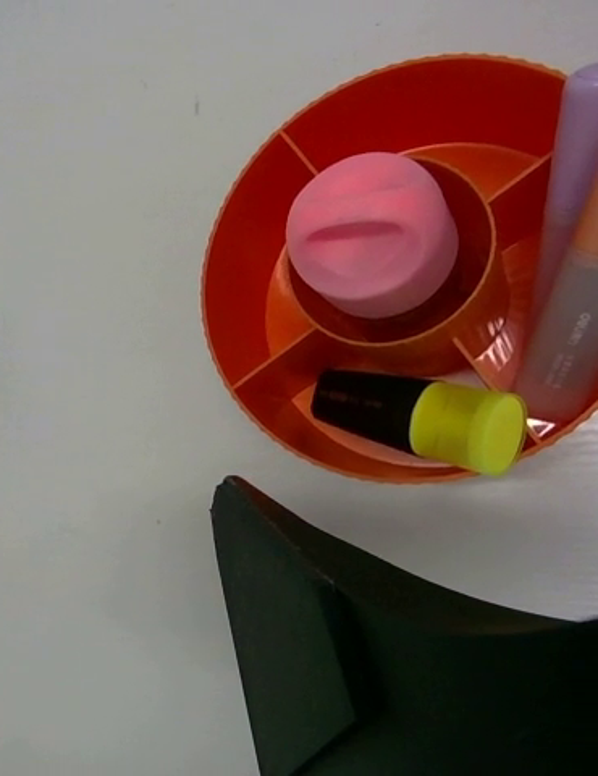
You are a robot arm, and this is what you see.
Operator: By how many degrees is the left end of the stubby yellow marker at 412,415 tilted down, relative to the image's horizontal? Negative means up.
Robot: -15
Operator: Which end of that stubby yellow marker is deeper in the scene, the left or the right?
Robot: Left
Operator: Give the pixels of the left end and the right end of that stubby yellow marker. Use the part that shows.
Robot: 315,389 and 522,445
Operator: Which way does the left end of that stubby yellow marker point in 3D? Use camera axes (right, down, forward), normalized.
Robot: [-0.54, -0.16, 0.83]
